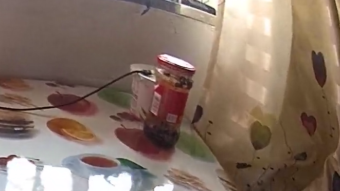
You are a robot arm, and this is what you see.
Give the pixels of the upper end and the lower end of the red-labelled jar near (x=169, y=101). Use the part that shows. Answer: (x=176, y=57) and (x=159, y=146)
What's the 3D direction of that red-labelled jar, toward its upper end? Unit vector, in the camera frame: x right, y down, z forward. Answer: [0.23, -0.94, -0.26]
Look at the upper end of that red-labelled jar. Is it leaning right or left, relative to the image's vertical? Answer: right
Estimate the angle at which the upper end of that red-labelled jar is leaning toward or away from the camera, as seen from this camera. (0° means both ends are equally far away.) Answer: toward the camera by 16°
